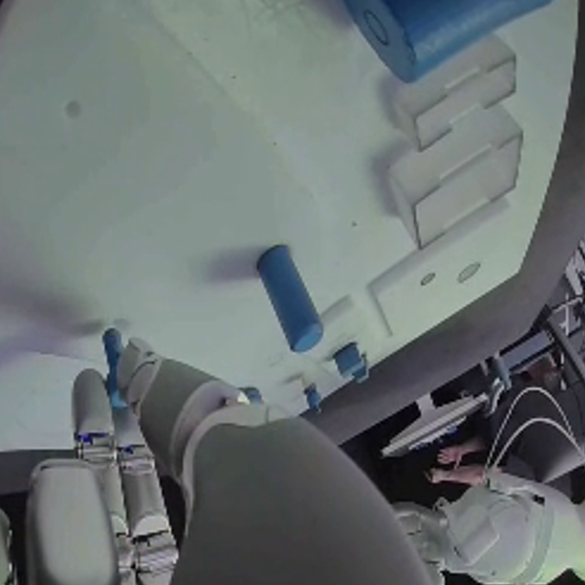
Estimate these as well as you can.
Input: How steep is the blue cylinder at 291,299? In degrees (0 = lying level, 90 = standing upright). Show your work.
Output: Ends: lower 312,347; upper 268,252
Axis, upper to lower (right, down, forward): [0.43, 0.75, -0.51]
Up: [0.42, 0.76, -0.49]
Result: 88°.
